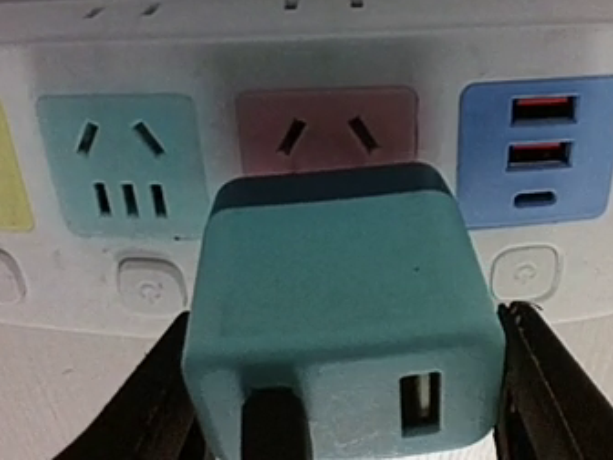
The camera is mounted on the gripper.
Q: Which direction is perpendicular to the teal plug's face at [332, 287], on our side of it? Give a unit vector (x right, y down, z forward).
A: [-0.08, -0.77, -0.63]
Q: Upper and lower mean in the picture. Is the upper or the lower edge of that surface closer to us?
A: Lower.
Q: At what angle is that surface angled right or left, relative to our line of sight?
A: Left by 5 deg.
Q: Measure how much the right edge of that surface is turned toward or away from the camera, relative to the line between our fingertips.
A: Toward by 1 deg.
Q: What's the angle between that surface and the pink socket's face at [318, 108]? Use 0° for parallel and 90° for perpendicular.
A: 83 deg.
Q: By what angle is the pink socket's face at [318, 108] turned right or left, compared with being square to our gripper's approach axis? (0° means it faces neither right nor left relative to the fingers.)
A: 0 deg.
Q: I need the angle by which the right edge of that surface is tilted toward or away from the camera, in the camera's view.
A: Toward by 3 deg.
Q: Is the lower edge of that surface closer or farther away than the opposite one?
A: Farther away.
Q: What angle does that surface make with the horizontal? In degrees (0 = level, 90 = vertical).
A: 3 deg.
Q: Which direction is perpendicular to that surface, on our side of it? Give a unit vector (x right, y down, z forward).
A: [-0.07, 0.54, -0.84]
